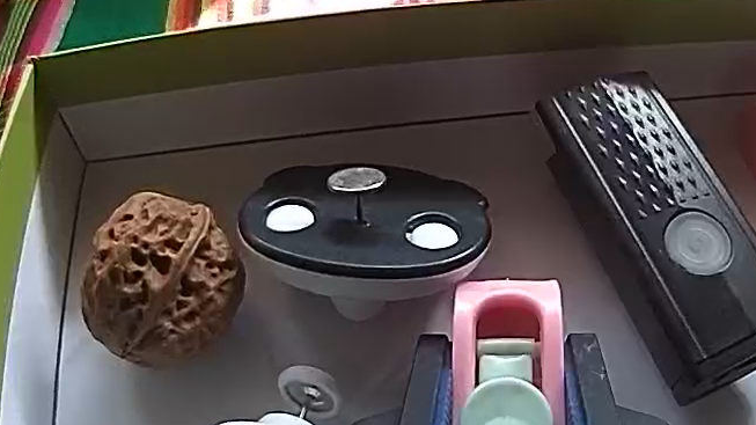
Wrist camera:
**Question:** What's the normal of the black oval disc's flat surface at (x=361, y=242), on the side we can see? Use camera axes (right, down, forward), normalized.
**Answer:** x=0.03, y=-0.81, z=-0.58

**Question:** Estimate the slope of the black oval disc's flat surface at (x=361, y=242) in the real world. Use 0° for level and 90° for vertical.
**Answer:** 20 degrees

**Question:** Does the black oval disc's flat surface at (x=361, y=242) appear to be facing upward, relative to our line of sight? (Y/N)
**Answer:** Y

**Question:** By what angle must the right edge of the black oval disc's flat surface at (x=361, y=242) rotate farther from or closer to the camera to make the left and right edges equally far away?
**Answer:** turn it closer to the camera by 2 degrees

